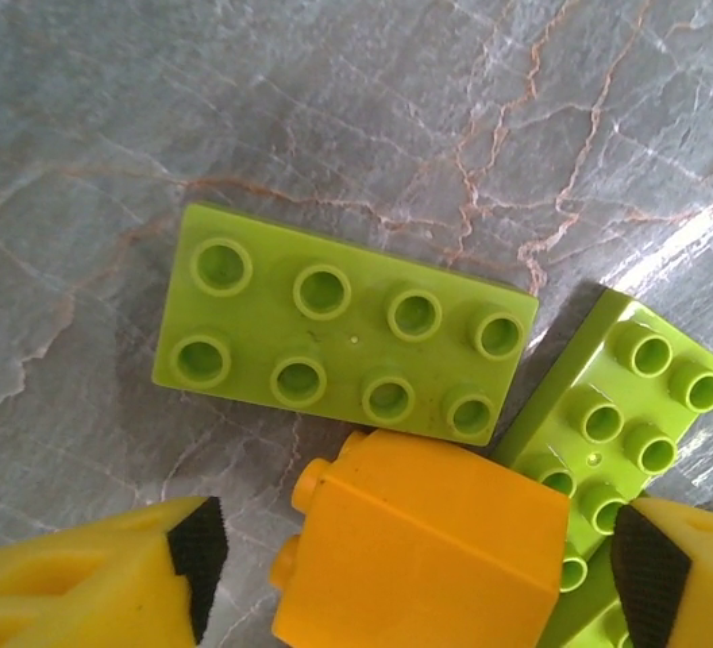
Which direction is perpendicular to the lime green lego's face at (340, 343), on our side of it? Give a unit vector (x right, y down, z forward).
[0.08, 0.23, -0.97]
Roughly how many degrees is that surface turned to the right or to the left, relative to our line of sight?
3 degrees to the right.
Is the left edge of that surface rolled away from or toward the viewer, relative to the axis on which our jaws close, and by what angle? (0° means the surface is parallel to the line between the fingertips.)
12 degrees toward the viewer.
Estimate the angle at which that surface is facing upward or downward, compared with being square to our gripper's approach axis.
12 degrees upward.
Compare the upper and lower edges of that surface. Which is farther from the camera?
The lower edge.
